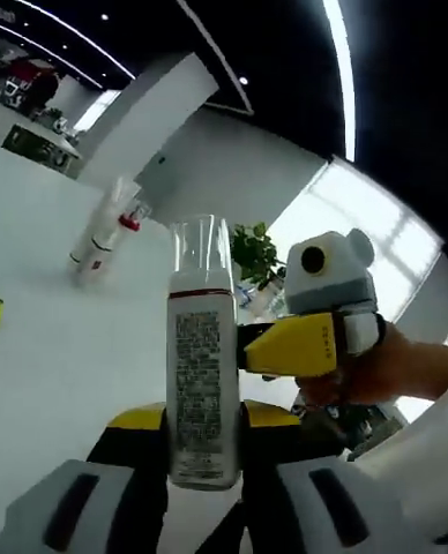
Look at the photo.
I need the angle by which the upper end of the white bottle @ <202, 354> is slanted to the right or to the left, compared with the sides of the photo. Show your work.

Ends: upper <202, 216>; lower <201, 489>
Result: 0 degrees.

